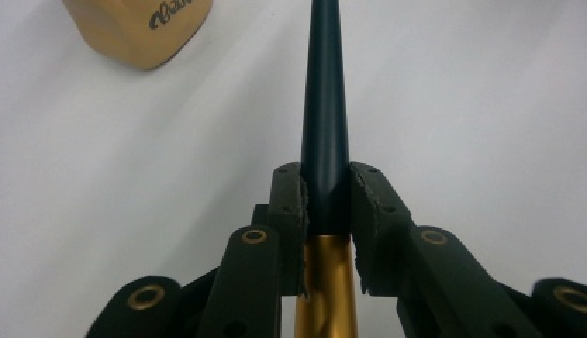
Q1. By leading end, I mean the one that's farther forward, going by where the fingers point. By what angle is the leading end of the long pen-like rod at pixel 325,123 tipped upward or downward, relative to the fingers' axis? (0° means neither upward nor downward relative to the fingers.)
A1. 61 degrees up.

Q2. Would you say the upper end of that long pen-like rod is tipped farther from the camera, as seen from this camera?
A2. Yes.

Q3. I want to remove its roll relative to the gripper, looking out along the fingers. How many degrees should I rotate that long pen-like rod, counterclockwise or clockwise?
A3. Turn it 1 degree CCW.

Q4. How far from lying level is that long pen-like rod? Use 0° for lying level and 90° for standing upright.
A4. 0 degrees.

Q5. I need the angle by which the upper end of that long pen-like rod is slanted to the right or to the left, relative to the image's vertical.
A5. 0 degrees.

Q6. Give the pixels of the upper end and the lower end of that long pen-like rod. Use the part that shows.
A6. 326,0 and 325,234

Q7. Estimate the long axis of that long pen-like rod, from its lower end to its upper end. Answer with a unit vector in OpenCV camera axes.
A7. x=0.03, y=-0.98, z=0.20

